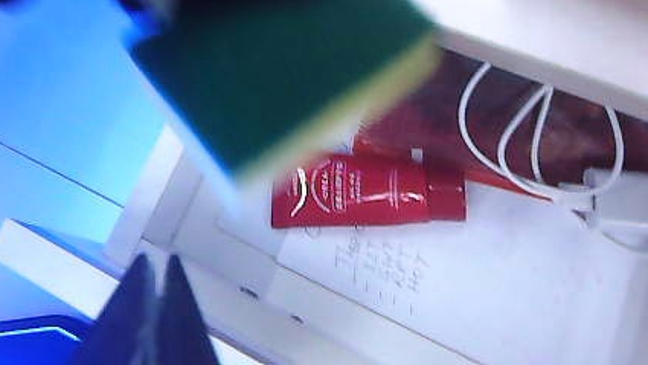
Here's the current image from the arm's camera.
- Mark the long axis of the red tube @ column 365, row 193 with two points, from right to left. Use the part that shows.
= column 465, row 188 and column 270, row 198
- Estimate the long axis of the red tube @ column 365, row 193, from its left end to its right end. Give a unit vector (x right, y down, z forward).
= [0.98, -0.08, -0.17]
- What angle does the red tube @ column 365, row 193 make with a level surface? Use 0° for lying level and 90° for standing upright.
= 7°.
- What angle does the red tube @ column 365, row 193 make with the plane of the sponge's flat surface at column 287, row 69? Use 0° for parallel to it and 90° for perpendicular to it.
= 21°.
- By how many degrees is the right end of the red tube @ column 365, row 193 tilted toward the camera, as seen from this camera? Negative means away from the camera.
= 7
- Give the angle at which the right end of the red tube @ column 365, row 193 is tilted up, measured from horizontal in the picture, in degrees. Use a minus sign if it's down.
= 3
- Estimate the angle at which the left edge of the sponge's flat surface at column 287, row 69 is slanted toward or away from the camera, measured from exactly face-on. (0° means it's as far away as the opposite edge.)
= Toward by 9°.
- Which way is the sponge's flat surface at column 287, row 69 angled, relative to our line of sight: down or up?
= Up.
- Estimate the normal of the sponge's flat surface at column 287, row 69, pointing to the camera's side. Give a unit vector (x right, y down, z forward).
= [0.19, -0.33, -0.92]
